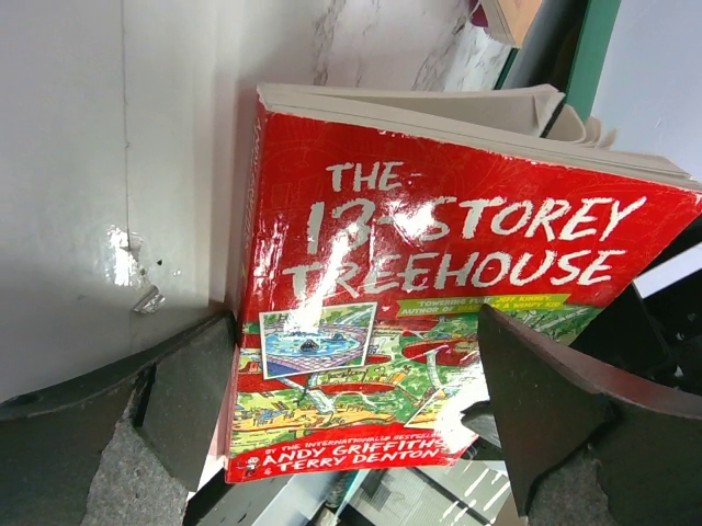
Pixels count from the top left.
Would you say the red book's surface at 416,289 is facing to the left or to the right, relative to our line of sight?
to the right
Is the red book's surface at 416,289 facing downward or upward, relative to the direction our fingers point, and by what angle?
7 degrees upward
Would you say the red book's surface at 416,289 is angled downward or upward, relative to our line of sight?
downward
